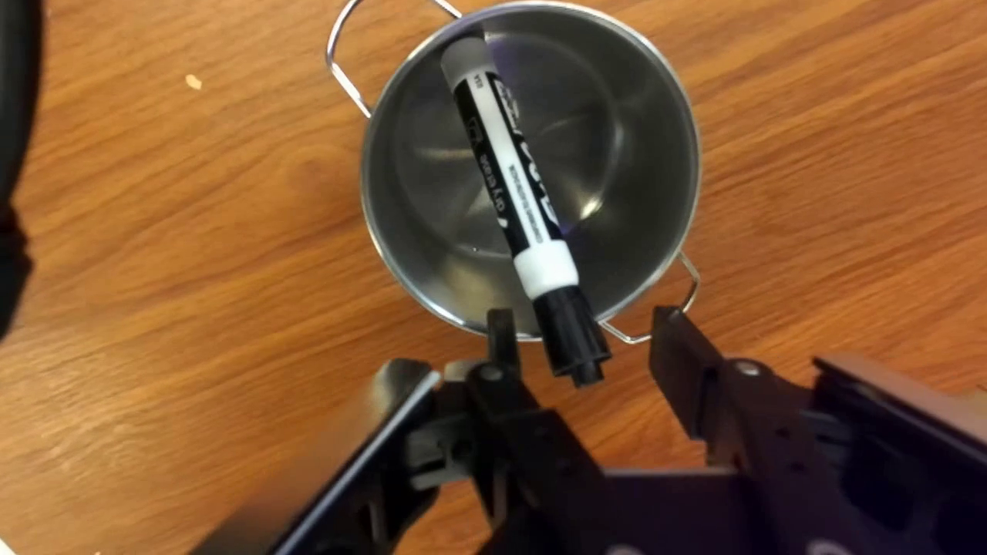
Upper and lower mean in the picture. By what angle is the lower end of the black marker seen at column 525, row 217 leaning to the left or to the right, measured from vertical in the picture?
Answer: 21° right.
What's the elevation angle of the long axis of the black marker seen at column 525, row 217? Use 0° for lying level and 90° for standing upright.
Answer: 36°.
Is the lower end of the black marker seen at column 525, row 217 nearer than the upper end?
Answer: Yes.
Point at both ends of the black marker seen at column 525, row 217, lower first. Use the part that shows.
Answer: column 591, row 384 and column 455, row 40
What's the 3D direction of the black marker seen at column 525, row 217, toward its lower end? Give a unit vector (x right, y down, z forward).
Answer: [0.33, 0.91, -0.26]
